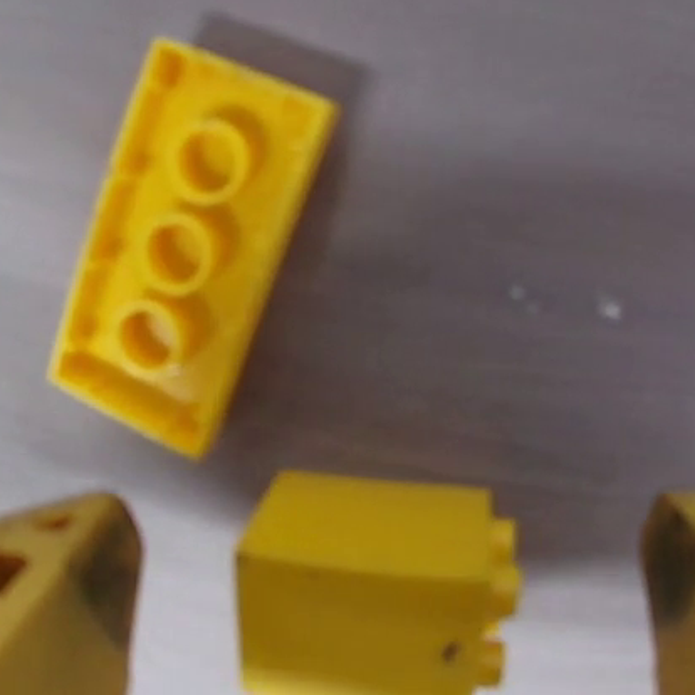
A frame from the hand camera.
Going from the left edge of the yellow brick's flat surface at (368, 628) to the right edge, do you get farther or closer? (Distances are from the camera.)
closer
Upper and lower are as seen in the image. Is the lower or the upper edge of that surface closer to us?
upper
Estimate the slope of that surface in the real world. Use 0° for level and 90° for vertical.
3°
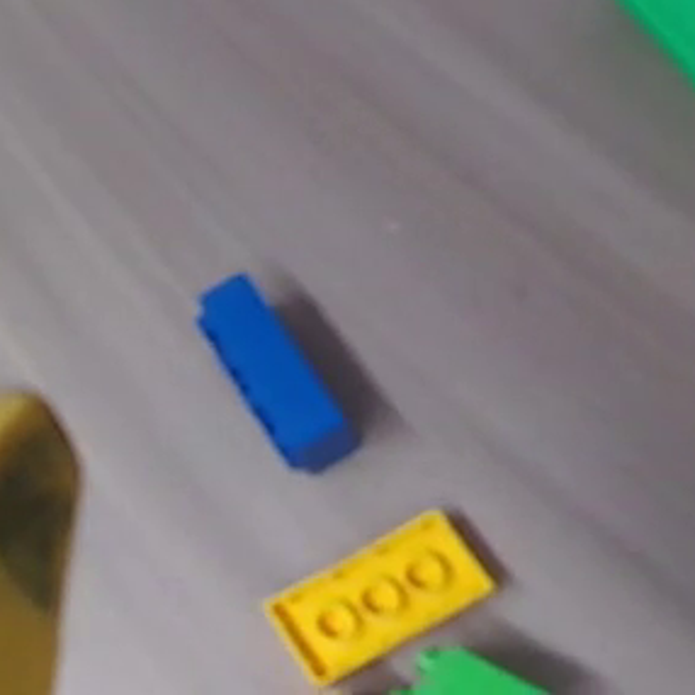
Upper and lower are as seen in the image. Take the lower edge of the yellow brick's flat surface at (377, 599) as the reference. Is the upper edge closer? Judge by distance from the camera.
no
